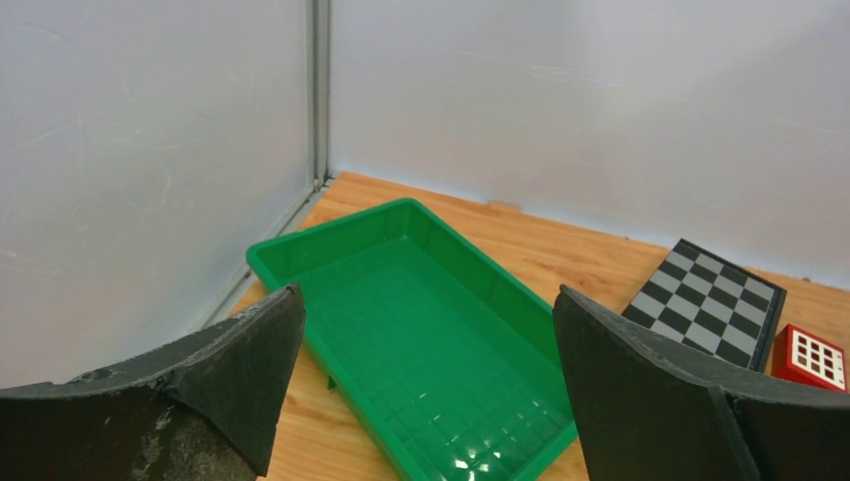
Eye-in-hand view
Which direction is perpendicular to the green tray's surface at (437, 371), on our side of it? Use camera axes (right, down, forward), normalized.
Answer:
(0.14, -0.78, -0.60)
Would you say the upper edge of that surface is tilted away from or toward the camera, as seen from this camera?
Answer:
Away.
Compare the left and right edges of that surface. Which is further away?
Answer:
Right.
